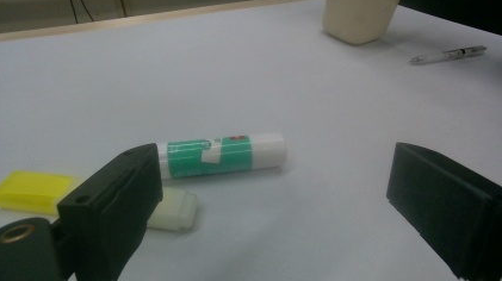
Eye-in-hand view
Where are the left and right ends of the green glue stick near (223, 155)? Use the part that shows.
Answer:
(160, 163) and (285, 147)
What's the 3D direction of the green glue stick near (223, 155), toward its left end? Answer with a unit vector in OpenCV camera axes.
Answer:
[-0.97, 0.12, -0.19]
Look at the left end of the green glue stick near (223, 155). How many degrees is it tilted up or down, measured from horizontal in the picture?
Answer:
Down by 7 deg
